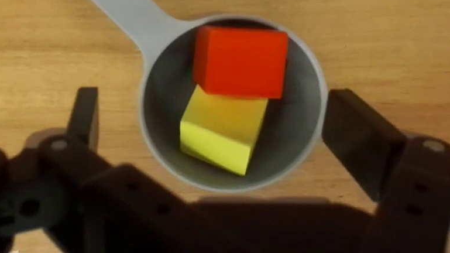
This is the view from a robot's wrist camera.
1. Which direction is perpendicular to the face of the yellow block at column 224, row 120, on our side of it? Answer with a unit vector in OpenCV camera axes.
[0.17, -0.40, -0.90]
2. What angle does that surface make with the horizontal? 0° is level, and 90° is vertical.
46 deg.
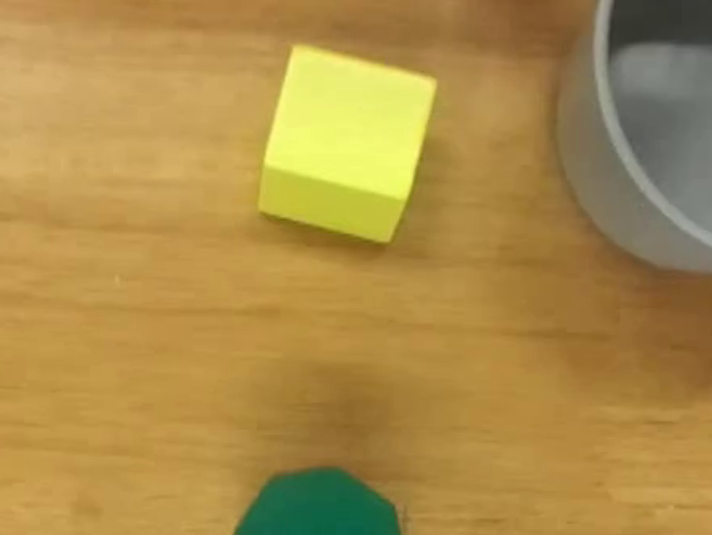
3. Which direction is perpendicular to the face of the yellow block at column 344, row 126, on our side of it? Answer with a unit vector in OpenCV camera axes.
[0.06, -0.17, -0.98]
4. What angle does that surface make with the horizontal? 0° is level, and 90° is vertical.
2 deg.
